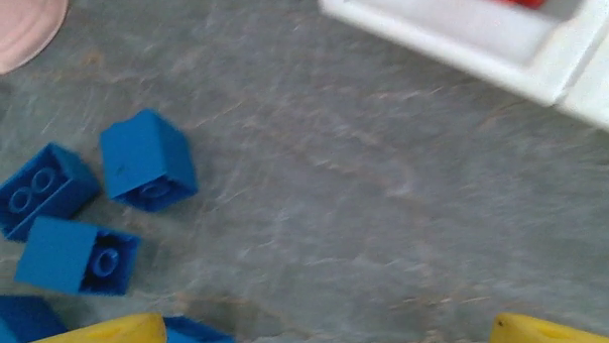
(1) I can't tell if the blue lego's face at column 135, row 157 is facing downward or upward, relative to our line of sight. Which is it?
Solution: upward
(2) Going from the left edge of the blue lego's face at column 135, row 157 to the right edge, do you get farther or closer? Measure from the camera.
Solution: closer
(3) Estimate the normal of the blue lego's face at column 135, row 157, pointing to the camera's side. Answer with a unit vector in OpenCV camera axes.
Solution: (-0.28, -0.33, -0.90)
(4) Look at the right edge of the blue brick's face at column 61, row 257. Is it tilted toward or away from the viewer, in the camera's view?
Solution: toward the viewer
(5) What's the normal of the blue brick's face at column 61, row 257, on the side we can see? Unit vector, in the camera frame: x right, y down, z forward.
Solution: (-0.26, -0.31, -0.91)
